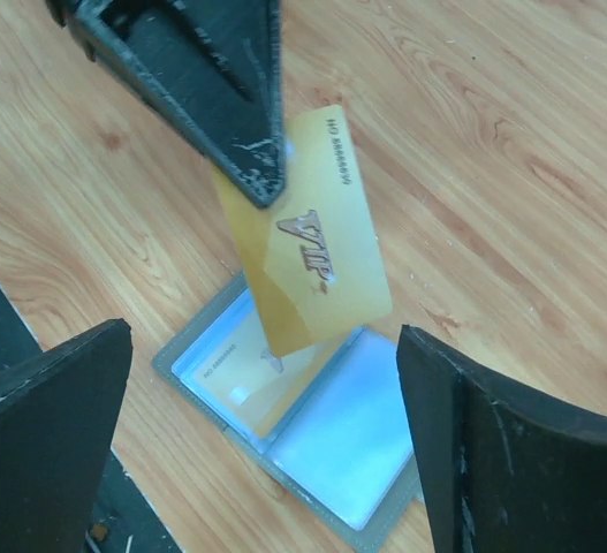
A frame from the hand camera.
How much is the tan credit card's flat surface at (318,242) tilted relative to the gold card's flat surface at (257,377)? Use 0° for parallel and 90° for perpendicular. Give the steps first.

Normal (right, down, forward): x=0.24, y=0.12, z=-0.96
Other normal: x=0.13, y=-0.43, z=-0.90
Result: 33 degrees

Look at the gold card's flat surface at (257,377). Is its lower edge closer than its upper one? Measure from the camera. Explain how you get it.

Normal (right, down, forward): x=0.13, y=-0.43, z=-0.90
Result: Yes

